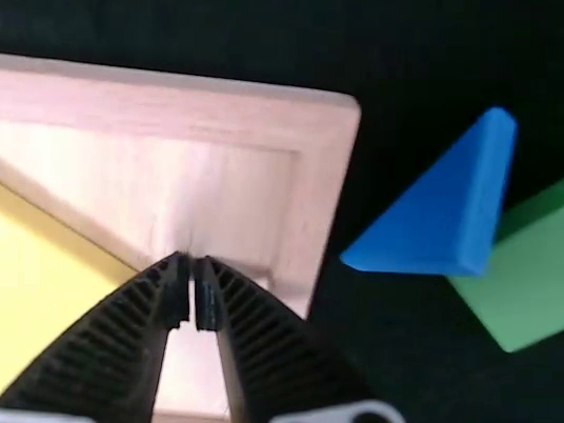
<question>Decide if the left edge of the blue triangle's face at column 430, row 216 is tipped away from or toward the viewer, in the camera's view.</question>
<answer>Away.</answer>
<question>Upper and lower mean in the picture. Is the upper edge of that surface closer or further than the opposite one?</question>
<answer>Further.</answer>
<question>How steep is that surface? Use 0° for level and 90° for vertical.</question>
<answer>86 degrees.</answer>
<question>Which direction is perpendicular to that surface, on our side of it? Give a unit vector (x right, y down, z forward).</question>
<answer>[-0.82, -0.39, -0.41]</answer>
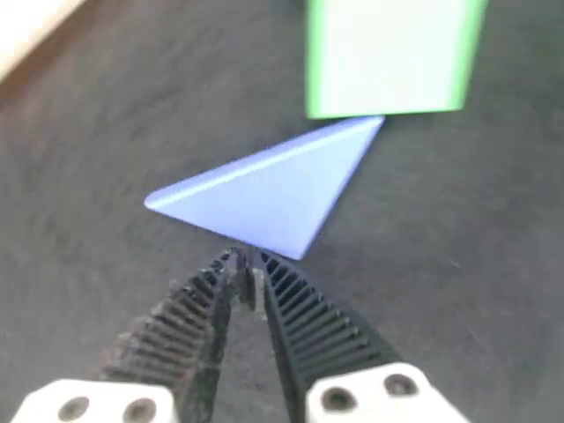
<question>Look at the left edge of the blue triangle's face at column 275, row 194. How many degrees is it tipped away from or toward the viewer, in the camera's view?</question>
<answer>3 degrees toward.</answer>
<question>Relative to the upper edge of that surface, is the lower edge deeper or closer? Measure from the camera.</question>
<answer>Deeper.</answer>
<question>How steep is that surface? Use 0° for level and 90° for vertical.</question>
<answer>2 degrees.</answer>
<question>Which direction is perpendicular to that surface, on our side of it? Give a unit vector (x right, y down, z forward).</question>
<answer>[0.07, 0.45, -0.89]</answer>
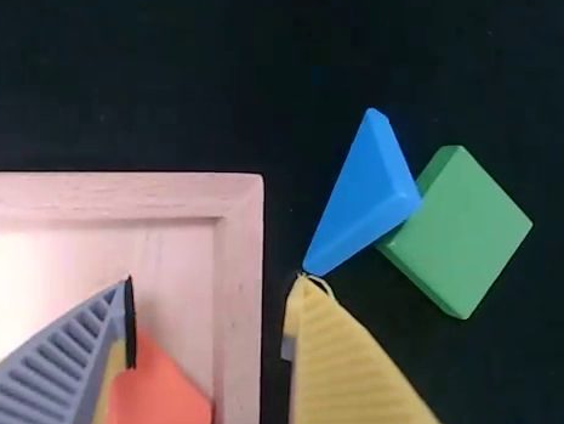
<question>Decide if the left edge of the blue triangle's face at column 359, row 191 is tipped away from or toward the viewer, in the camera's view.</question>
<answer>Away.</answer>
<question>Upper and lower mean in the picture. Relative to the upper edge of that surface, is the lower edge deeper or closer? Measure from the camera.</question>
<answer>Closer.</answer>
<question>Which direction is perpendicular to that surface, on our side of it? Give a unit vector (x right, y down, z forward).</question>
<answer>[-0.67, -0.35, -0.66]</answer>
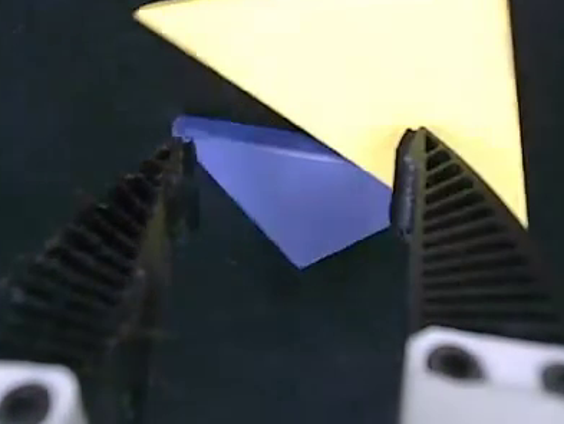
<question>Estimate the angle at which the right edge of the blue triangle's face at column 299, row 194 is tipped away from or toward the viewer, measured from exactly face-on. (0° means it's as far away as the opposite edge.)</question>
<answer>4 degrees toward.</answer>
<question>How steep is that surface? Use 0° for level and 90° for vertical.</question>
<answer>3 degrees.</answer>
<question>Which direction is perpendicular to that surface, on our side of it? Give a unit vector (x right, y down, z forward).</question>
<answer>[-0.08, 0.62, -0.78]</answer>
